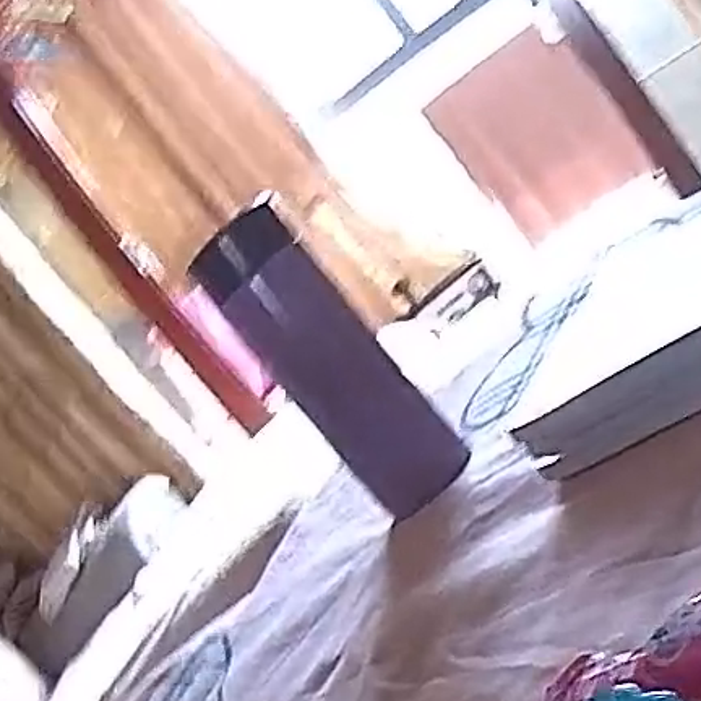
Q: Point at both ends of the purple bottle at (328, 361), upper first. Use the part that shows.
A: (222, 227) and (439, 493)
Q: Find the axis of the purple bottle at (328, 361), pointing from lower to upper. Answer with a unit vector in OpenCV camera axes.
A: x=-0.65, y=-0.76, z=-0.02
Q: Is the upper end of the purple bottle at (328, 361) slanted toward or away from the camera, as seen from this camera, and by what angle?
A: 1° toward
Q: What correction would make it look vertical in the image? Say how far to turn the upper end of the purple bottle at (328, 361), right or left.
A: turn it 39° right
